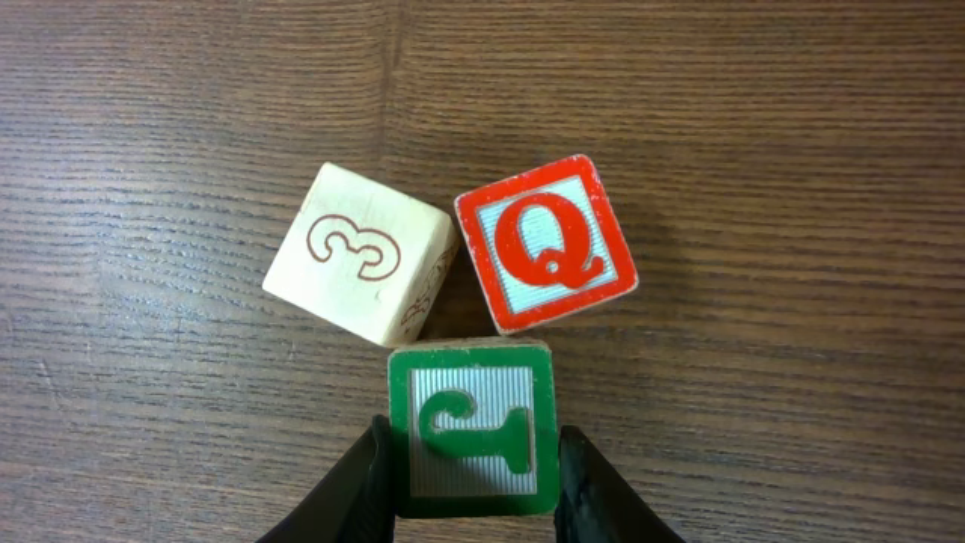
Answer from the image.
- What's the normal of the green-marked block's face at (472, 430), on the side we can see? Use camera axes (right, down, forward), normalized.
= (-0.03, -0.16, -0.99)
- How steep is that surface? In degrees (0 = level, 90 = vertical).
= 2°
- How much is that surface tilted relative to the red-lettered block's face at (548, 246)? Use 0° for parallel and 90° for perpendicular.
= 2°
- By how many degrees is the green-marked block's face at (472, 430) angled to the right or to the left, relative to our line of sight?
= 3° left
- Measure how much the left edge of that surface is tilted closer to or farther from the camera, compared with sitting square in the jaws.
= 2° farther
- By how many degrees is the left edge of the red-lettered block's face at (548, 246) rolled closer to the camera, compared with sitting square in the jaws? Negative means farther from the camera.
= -3
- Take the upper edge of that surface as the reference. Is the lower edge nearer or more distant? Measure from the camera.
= Nearer
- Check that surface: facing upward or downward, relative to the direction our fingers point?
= Up
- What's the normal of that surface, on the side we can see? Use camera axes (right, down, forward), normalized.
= (-0.05, -0.14, -0.99)
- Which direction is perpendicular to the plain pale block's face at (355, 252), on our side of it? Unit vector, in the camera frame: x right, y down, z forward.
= (-0.04, -0.12, -0.99)
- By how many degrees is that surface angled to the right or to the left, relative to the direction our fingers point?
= 3° left
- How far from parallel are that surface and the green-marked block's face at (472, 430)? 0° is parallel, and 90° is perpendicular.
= 3°
